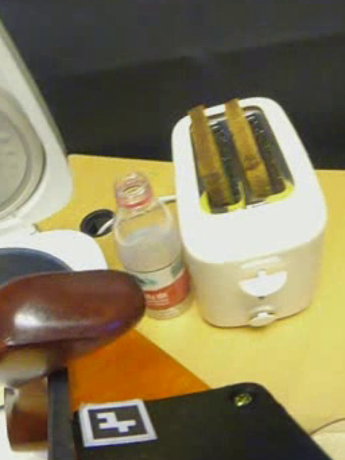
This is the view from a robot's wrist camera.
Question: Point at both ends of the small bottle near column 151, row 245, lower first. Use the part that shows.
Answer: column 174, row 316 and column 124, row 174

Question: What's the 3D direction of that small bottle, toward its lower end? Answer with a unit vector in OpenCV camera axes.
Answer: x=0.21, y=0.73, z=0.65

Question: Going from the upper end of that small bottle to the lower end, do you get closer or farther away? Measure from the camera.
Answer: farther away

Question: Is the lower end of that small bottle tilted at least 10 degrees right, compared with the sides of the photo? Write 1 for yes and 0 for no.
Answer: 1

